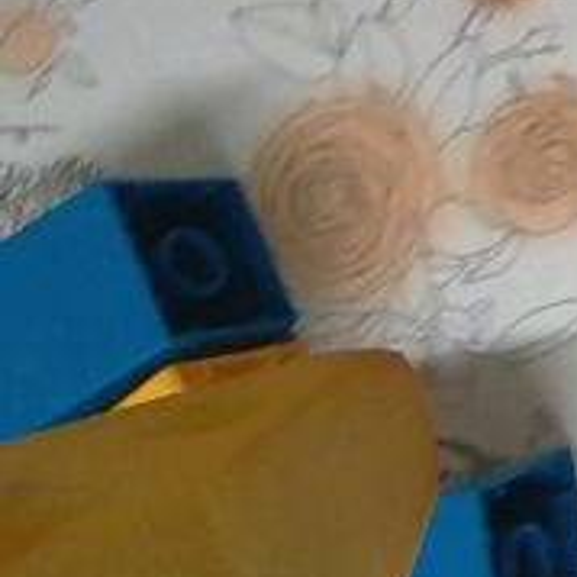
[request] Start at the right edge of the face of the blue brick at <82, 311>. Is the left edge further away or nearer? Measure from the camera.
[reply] further away
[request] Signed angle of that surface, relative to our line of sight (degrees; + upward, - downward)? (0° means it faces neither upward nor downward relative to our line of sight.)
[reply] -4
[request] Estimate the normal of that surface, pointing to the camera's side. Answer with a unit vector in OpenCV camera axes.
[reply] (-0.59, 0.05, -0.81)
